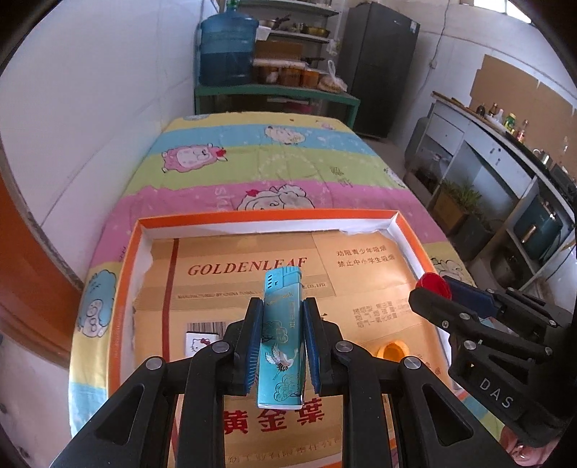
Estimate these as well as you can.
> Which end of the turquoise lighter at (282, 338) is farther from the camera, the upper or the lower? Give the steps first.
Ends: lower (279, 409); upper (284, 265)
Axis, upper to lower (right, down, forward): (-0.02, 0.79, -0.61)
Result: upper
